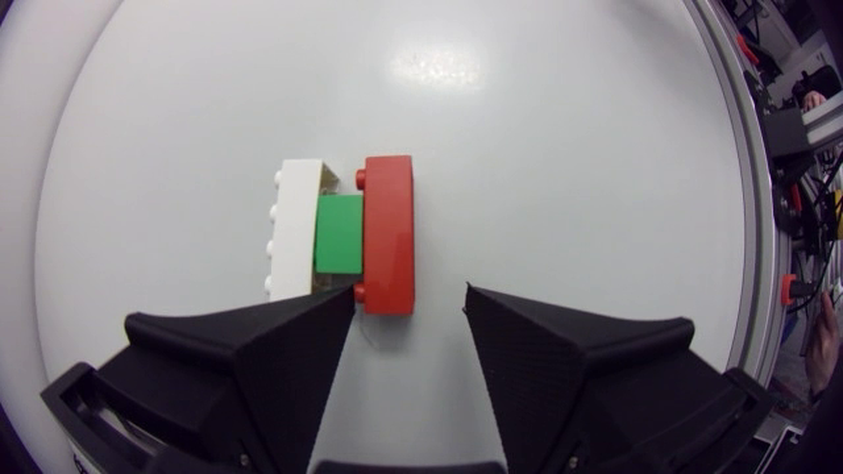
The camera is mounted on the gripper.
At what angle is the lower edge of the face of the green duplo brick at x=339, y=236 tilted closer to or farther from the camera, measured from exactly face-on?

closer by 4 degrees

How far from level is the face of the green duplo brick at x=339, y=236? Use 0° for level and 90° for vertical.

1 degree

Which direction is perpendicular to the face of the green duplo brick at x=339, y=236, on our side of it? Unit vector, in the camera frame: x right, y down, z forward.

[0.00, -0.07, -1.00]

